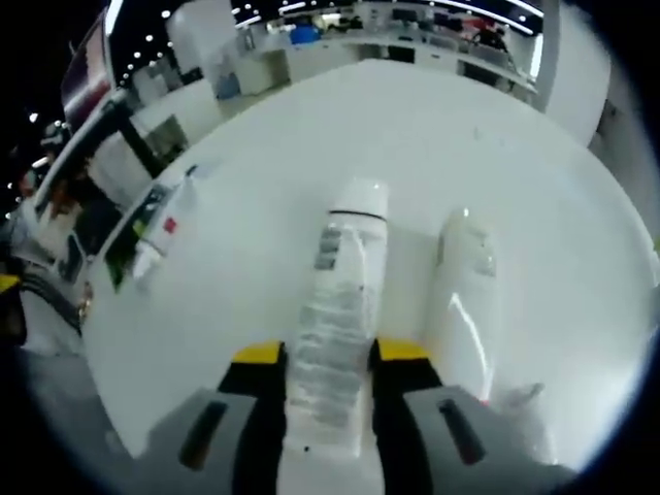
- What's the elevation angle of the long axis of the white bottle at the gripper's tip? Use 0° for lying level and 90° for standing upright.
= 8°
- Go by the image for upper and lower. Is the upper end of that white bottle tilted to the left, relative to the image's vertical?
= no
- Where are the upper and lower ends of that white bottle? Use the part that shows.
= [362, 179] and [310, 453]
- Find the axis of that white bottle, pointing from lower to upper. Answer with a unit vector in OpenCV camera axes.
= x=0.19, y=-0.91, z=0.37
